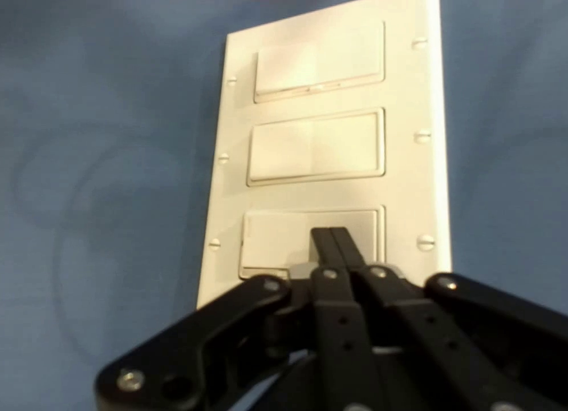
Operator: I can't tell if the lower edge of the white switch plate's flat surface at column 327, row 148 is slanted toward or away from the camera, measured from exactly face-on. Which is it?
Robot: Toward
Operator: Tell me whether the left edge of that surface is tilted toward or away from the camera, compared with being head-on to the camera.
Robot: Away
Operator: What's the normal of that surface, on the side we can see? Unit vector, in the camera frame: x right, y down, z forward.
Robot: x=-0.34, y=-0.28, z=-0.89
